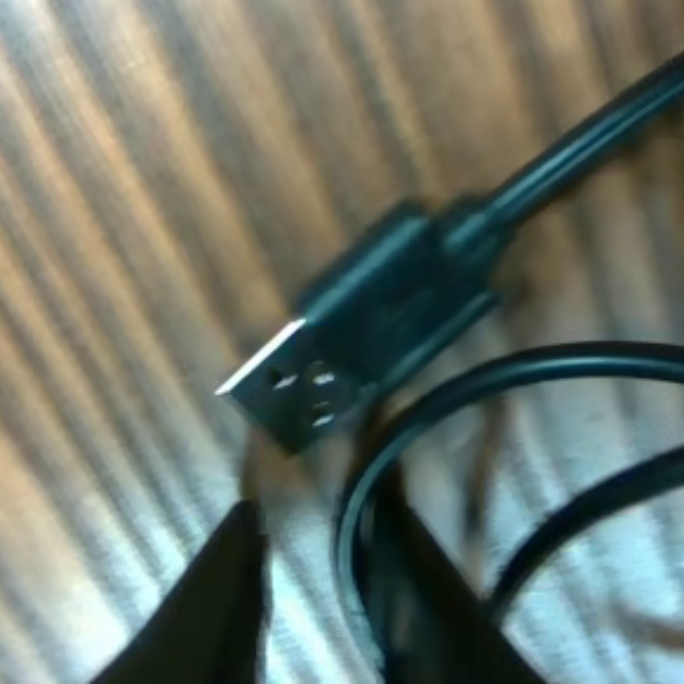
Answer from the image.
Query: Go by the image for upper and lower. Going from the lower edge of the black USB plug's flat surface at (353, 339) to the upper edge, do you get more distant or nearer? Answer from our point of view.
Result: nearer
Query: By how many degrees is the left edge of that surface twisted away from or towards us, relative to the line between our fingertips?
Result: away by 5°
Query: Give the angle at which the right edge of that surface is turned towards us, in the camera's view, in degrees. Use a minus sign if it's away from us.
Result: 3
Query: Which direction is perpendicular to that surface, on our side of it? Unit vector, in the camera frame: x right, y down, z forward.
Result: (-0.07, 0.43, -0.90)
